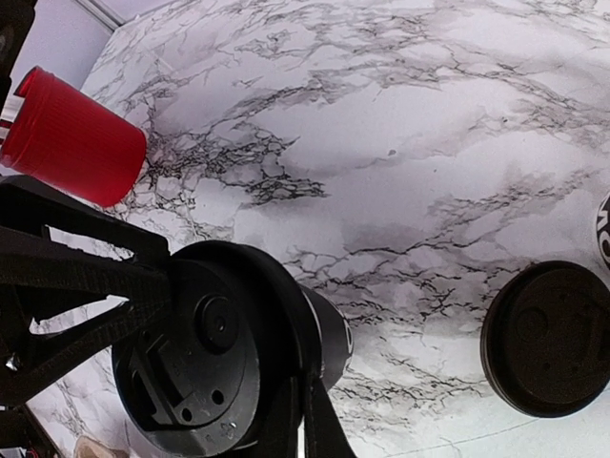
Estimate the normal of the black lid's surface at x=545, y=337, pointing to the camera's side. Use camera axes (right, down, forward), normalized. (-0.33, -0.41, -0.85)
